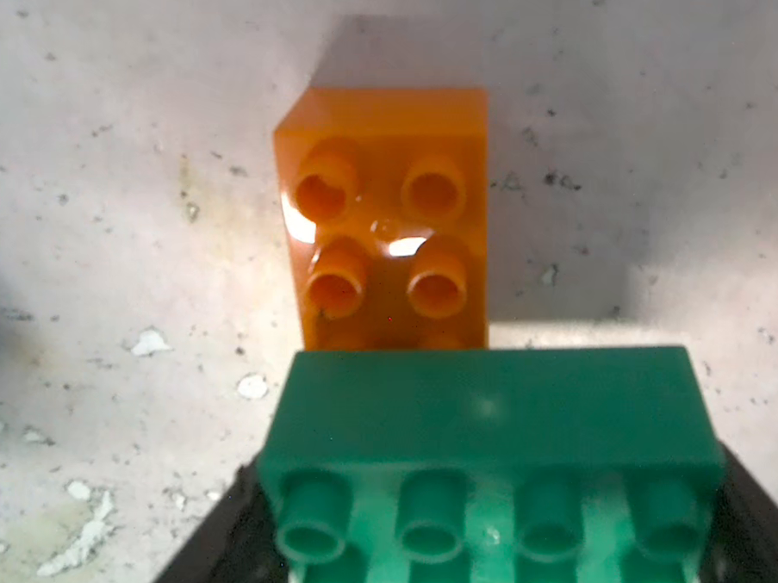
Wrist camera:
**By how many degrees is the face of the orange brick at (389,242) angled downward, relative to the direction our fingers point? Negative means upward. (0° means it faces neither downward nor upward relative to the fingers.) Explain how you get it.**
Normal (right, down, forward): [-0.11, 0.56, -0.82]
Fingers: [0.13, -0.65, 0.75]
Result: -6

